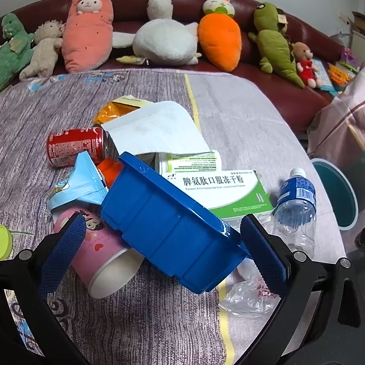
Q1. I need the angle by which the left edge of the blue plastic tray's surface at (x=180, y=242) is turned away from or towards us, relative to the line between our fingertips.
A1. Away by 16 degrees.

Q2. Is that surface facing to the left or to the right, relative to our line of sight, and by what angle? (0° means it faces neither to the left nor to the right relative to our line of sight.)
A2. Left by 10 degrees.

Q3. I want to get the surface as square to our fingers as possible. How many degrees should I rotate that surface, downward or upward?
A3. Turn it down by 22 degrees.

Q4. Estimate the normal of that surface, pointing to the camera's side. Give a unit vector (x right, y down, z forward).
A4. (-0.16, -0.01, -0.99)

